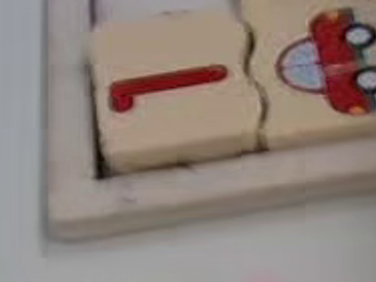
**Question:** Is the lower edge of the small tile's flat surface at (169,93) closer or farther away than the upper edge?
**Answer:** closer

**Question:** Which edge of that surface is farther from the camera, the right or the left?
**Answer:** the left edge

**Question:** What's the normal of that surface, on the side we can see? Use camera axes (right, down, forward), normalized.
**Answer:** x=-0.23, y=-0.75, z=-0.62

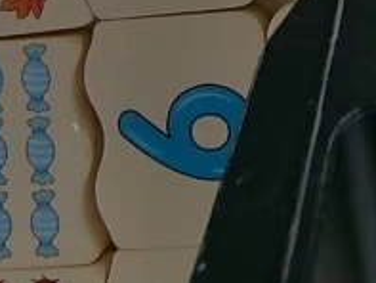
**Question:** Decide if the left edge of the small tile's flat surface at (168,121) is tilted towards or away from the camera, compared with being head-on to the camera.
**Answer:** away from the camera

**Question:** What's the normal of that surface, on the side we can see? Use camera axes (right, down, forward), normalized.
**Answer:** x=-0.36, y=0.39, z=-0.85

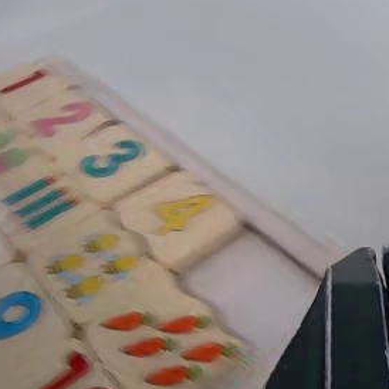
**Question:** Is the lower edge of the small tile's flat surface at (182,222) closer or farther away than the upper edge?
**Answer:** closer

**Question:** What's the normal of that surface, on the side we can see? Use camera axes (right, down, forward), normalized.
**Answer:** x=-0.17, y=-0.74, z=-0.65

